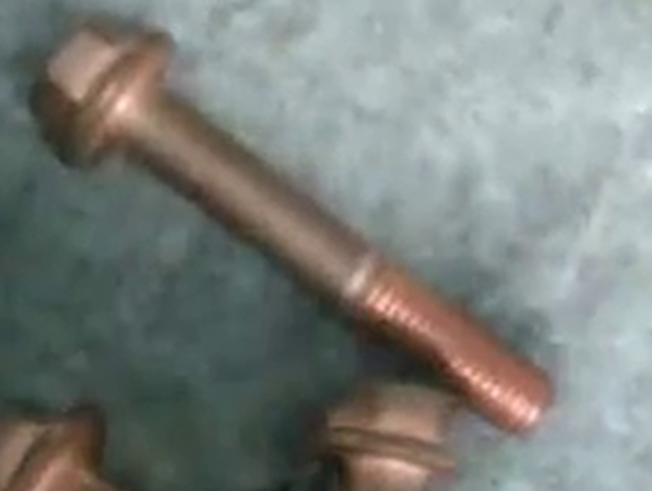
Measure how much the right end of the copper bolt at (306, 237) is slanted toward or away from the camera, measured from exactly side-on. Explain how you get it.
Ends: right (545, 410); left (54, 55)
Axis, left to right (right, down, forward): x=0.81, y=0.59, z=-0.04
Result: Toward by 4°.
